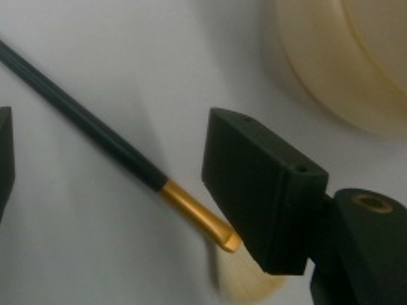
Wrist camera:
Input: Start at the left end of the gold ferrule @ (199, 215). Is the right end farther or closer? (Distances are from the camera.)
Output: Farther.
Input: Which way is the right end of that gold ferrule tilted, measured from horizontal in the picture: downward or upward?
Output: Down.
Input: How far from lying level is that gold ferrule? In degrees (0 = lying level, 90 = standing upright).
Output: 2°.
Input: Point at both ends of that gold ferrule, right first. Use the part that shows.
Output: (238, 247) and (163, 186)
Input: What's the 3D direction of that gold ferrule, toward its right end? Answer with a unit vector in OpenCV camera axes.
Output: x=0.73, y=0.61, z=0.29
